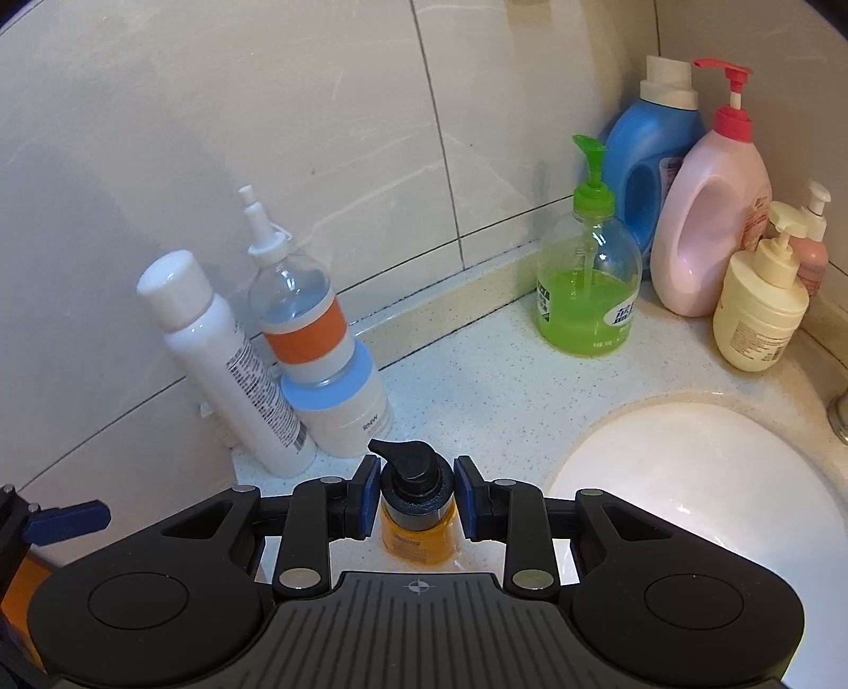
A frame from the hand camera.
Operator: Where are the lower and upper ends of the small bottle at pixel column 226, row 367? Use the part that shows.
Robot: column 302, row 471 and column 159, row 258
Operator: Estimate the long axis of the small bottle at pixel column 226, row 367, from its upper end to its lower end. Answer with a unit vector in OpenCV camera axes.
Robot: (0.17, 0.73, 0.66)
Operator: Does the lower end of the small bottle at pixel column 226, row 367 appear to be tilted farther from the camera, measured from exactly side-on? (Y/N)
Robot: Y
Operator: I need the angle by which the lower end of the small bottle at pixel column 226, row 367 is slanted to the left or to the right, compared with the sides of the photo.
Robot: right by 34 degrees
